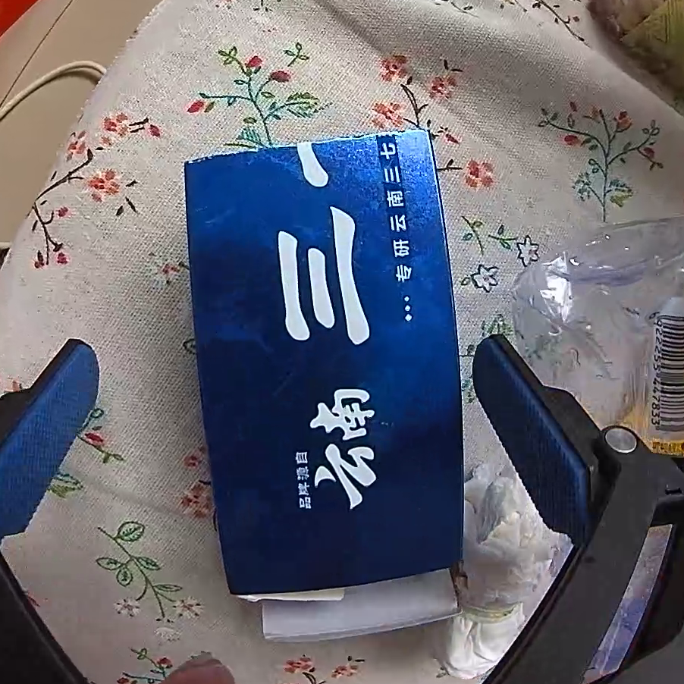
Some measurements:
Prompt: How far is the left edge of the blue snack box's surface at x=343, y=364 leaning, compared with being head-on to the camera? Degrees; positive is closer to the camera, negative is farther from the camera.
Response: 6

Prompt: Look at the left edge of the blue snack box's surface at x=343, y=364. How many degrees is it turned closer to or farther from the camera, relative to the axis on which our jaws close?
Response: Farther from the camera by 1 degree

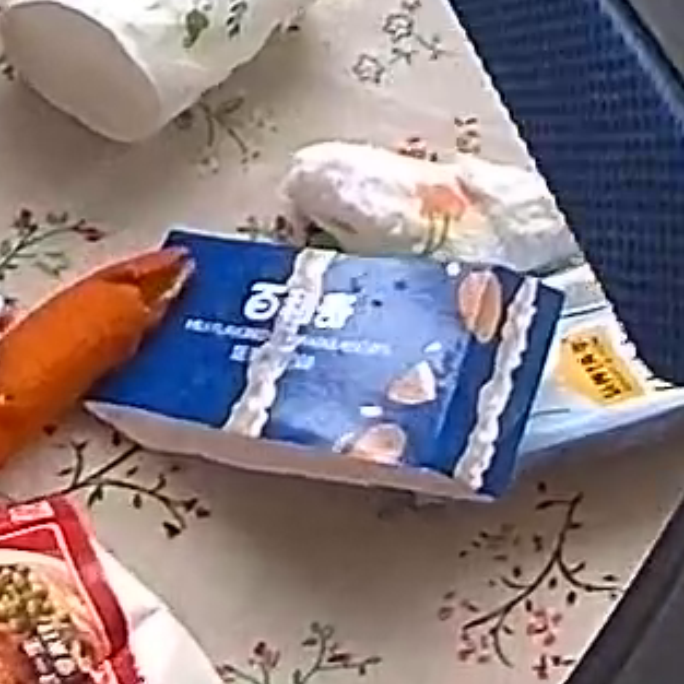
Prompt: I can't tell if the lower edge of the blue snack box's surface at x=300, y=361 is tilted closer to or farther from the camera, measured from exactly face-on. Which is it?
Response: Closer to the camera

